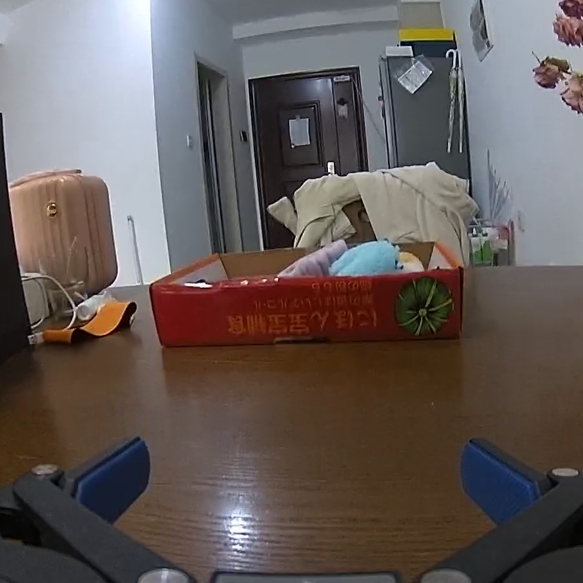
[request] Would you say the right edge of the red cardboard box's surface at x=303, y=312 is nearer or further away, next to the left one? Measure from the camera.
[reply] nearer
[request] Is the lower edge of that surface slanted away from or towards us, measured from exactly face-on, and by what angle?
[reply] away by 19°
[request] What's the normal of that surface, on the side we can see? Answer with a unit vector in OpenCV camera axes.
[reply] [-0.18, 0.28, -0.94]
